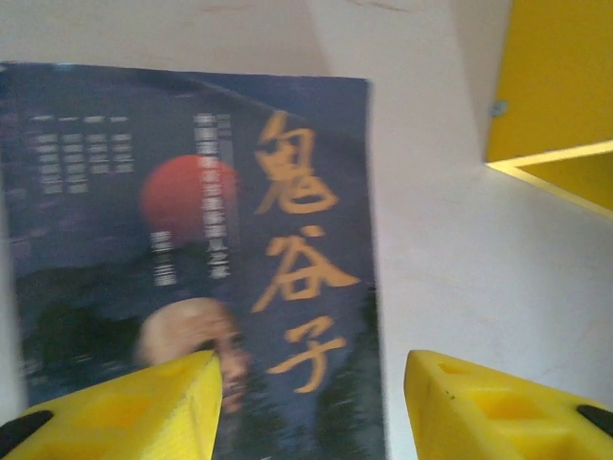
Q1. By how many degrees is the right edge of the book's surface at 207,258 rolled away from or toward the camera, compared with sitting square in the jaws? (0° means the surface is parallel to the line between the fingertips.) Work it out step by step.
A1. Normal (right, down, forward): x=0.38, y=0.02, z=-0.93
Line between the fingertips: x=1.00, y=-0.02, z=-0.02
Result: away by 23 deg

